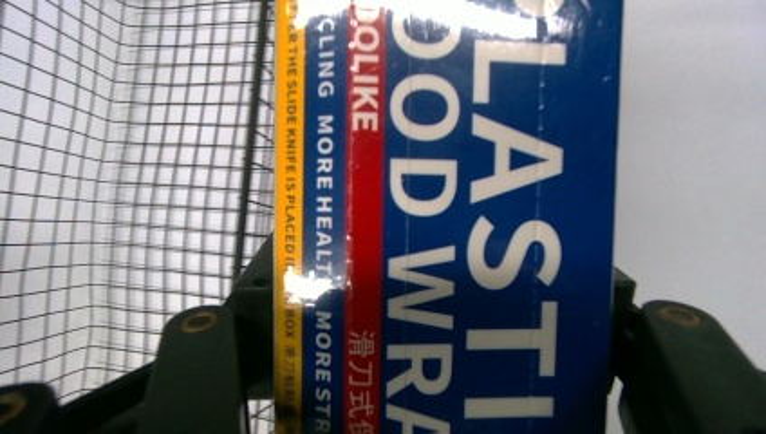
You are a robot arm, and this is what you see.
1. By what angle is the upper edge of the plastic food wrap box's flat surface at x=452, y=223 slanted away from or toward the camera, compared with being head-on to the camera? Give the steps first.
Normal (right, down, forward): (-0.01, 0.07, -1.00)
Result: toward by 5 degrees
